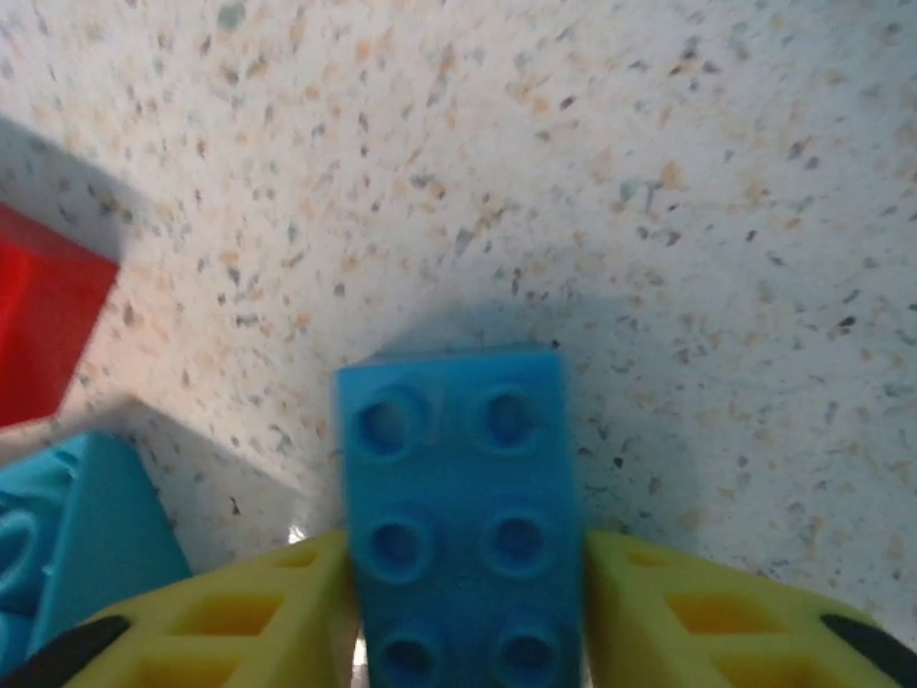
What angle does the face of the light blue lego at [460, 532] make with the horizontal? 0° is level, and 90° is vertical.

1°

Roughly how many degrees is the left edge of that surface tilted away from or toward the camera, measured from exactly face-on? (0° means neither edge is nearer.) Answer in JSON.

{"direction": "away", "degrees": 6}

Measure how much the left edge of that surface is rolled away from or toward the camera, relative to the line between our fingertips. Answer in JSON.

{"direction": "away", "degrees": 5}

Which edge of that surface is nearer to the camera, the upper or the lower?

upper

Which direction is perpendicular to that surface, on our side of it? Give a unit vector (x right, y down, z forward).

[-0.09, 0.09, -0.99]

